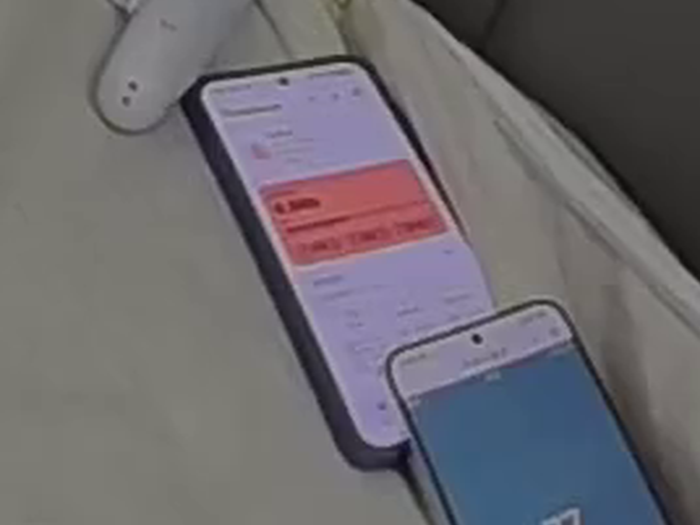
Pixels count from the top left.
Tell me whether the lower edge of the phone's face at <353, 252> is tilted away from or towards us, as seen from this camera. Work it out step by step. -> Normal (right, down, forward): x=0.32, y=-0.64, z=-0.70
Result: Towards.
